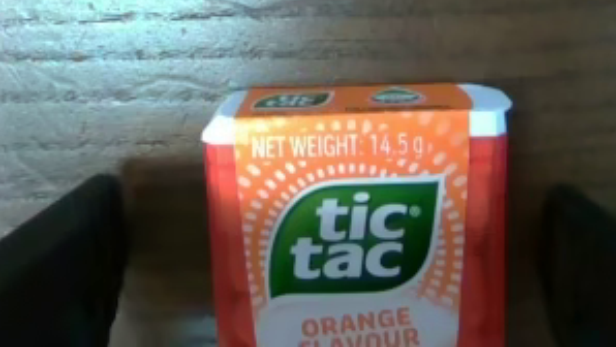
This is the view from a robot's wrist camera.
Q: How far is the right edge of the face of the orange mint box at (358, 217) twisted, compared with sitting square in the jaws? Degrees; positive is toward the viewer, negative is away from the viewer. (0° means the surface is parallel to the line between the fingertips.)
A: -3
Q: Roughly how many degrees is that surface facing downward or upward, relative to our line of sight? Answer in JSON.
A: {"direction": "down", "degrees": 23}
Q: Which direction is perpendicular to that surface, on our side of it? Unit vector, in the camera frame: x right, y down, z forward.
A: [-0.02, 0.33, -0.94]
